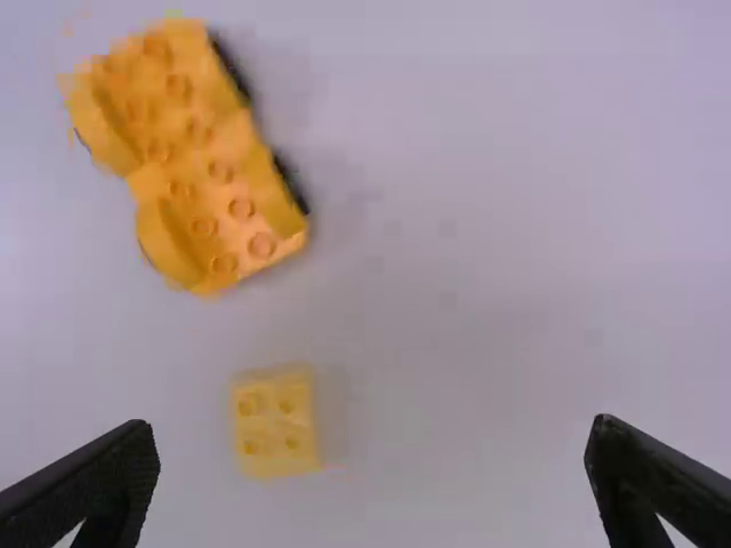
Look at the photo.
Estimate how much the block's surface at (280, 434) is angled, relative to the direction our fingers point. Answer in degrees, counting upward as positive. 21
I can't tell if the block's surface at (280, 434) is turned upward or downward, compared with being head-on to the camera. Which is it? down
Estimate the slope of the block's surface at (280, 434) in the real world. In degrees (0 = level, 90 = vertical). 6 deg
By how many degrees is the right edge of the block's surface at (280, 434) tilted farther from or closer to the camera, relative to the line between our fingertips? 3 deg farther
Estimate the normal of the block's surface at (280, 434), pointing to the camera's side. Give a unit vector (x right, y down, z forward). x=0.04, y=0.07, z=-1.00
